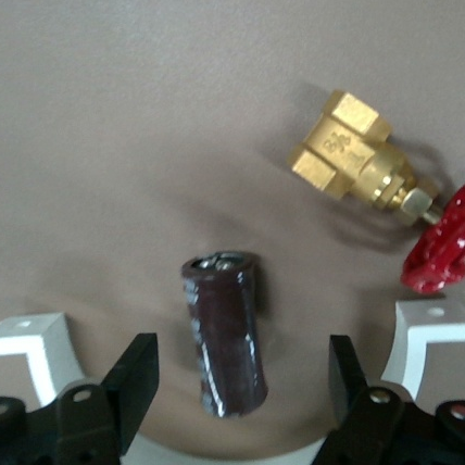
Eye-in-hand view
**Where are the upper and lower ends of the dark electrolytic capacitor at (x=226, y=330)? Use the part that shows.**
(x=217, y=252) and (x=236, y=416)

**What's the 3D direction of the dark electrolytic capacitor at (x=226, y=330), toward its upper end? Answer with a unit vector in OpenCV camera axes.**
[-0.10, -0.97, -0.22]

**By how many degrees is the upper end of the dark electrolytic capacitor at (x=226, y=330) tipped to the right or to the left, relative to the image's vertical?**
7° to the left

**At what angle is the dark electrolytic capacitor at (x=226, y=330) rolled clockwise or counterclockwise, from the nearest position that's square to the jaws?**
4° counterclockwise

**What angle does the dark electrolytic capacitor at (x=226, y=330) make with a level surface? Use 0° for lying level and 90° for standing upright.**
1°

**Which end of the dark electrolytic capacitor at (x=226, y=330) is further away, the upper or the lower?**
the lower end

